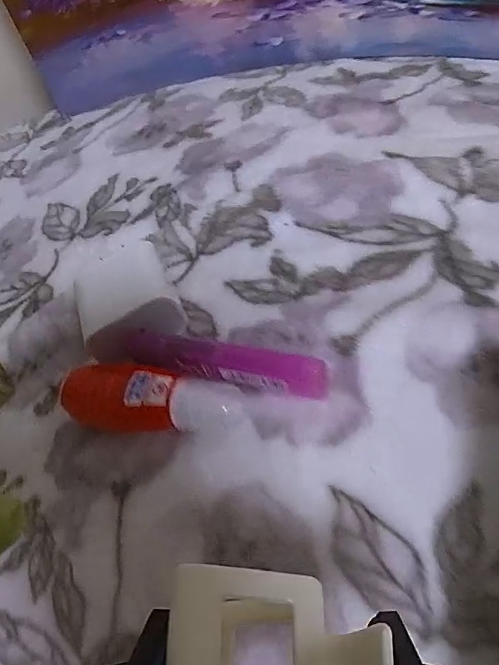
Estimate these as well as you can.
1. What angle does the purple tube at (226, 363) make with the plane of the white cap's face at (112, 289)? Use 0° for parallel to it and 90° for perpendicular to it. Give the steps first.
Ends: right (329, 385); left (123, 343)
Axis, left to right (right, down, forward): (0.93, 0.18, -0.33)
Other normal: (-0.26, -0.55, -0.79)
Result: 5°
